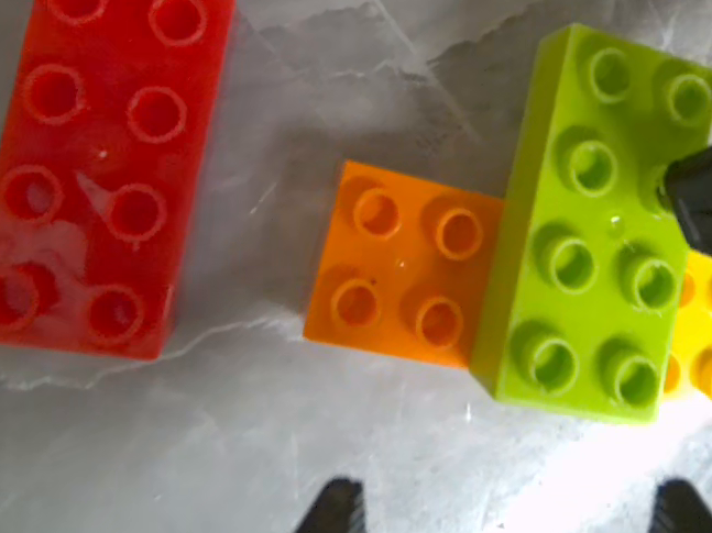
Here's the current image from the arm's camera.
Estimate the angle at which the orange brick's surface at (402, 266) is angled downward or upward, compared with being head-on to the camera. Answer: Down by 4 degrees.
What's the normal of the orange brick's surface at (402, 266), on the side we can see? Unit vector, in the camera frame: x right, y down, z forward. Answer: x=0.03, y=0.07, z=-1.00
